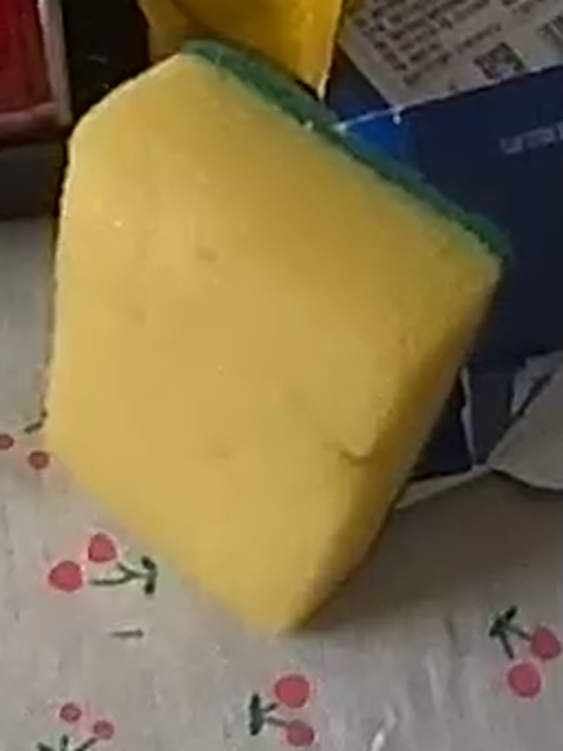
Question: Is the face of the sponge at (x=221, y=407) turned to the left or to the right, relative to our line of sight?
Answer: Left.

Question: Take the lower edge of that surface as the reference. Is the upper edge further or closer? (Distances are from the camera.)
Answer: Closer.

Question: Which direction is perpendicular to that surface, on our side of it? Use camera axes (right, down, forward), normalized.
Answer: (-0.55, 0.61, -0.56)

